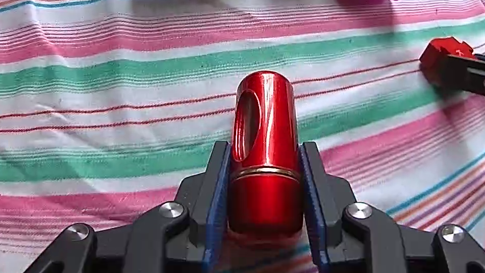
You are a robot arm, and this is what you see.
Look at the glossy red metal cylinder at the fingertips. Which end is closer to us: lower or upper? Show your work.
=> Ends: upper <268, 71>; lower <266, 240>
Axis, lower to upper (right, down, forward): (0.05, -0.89, 0.46)
Result: lower
